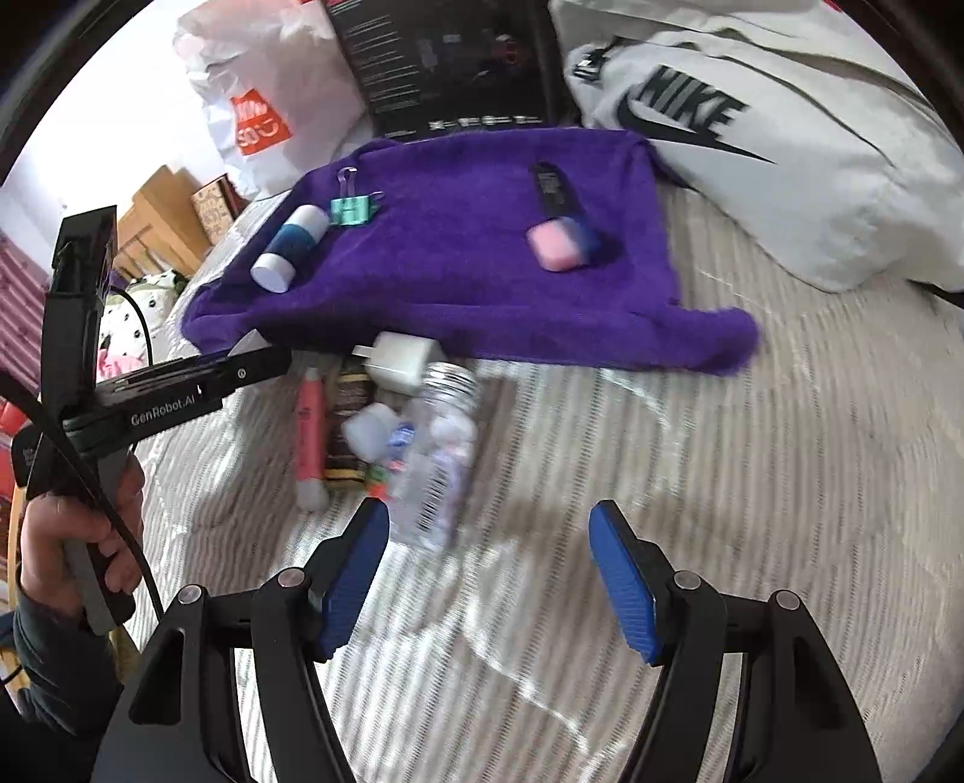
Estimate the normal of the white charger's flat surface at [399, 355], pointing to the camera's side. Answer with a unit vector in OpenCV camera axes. [-0.18, -0.31, -0.93]
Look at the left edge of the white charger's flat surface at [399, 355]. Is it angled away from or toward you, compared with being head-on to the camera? away from me
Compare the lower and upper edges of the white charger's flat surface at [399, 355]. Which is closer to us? the lower edge
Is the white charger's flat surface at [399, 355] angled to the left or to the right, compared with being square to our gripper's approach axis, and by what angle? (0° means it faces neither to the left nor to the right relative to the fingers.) 11 degrees to the left
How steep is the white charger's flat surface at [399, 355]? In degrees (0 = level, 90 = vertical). 10 degrees
